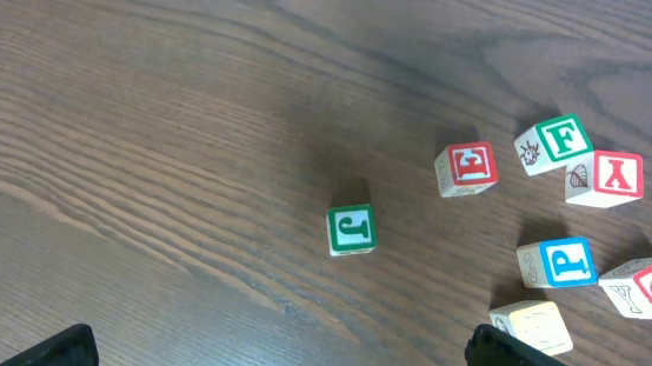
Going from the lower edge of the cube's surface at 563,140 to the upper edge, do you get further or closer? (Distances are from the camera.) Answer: further
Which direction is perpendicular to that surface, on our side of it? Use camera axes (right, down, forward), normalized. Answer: x=0.01, y=-0.29, z=-0.96
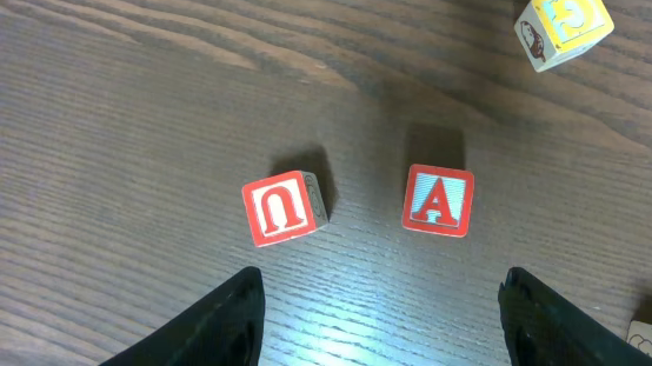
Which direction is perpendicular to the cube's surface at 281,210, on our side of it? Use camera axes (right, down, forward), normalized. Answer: x=-0.19, y=-0.03, z=-0.98
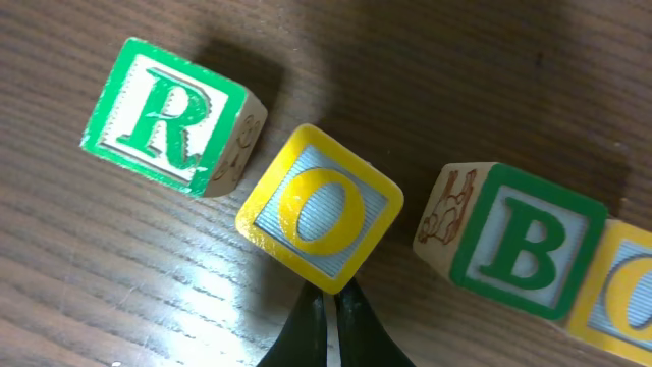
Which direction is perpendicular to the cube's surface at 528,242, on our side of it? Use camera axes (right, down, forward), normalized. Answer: x=0.01, y=0.04, z=-1.00
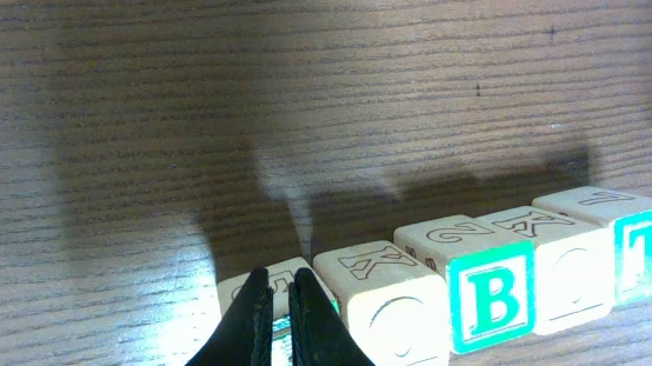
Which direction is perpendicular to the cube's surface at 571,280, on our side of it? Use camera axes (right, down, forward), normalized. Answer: x=0.35, y=0.18, z=-0.92
